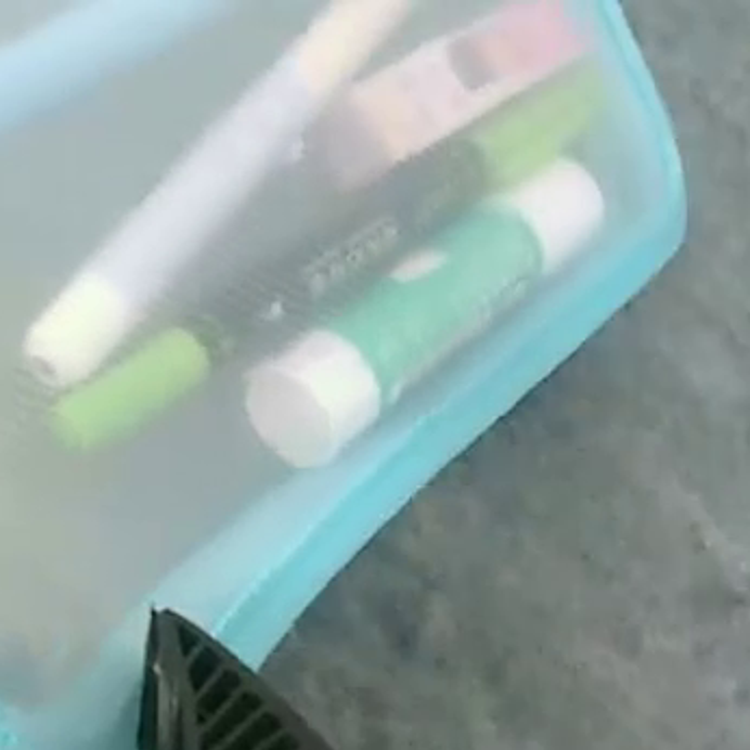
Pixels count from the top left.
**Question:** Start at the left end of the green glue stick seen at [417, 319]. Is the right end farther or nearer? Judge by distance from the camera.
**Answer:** Farther

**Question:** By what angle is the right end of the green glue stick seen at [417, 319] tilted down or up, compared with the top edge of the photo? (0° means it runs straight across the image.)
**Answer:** 38° up

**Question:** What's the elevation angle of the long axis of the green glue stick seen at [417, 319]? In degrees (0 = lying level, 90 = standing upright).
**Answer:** 6°

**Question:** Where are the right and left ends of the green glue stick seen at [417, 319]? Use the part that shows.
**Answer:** [594, 179] and [263, 441]

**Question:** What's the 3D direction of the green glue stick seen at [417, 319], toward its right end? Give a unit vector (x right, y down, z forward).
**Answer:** x=0.65, y=-0.53, z=0.54

